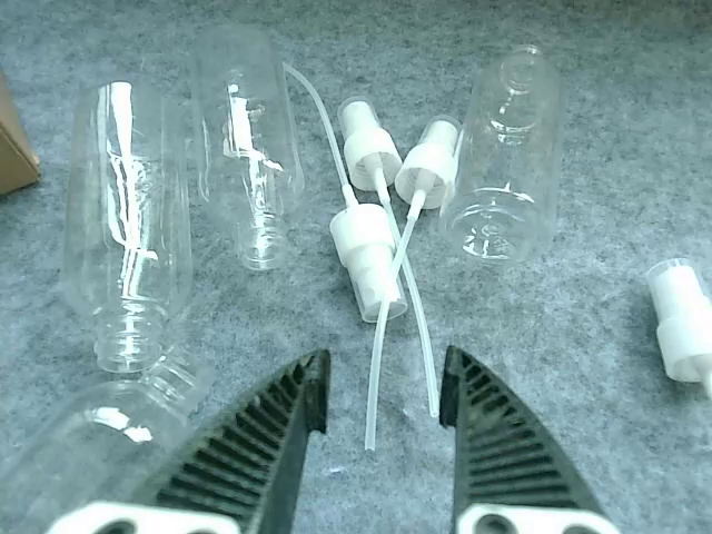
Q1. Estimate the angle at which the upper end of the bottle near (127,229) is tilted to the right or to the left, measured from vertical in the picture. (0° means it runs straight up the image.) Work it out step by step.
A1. Ends: upper (129,82); lower (125,372)
Result: right by 1 deg

